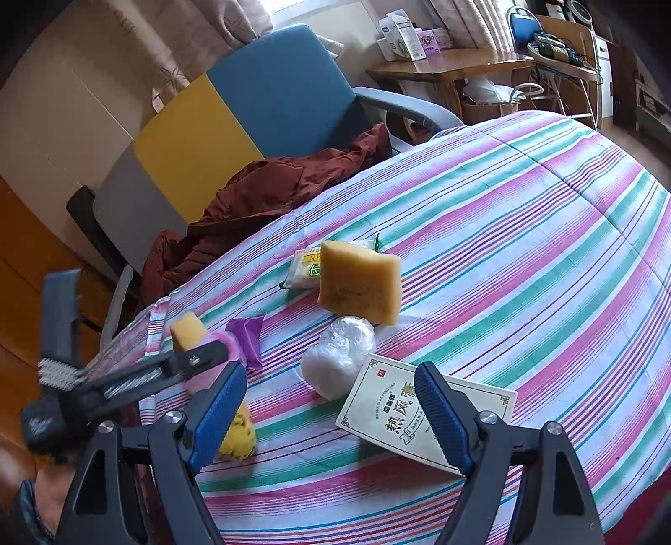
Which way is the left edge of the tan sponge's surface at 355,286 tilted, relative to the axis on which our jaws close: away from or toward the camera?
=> away from the camera
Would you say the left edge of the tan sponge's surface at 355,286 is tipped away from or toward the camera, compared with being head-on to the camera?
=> away from the camera
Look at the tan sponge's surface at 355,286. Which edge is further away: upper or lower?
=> the lower edge
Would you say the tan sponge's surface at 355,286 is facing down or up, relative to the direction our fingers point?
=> down
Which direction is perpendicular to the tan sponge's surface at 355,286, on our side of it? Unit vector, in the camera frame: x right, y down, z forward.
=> [-0.47, 0.31, -0.83]
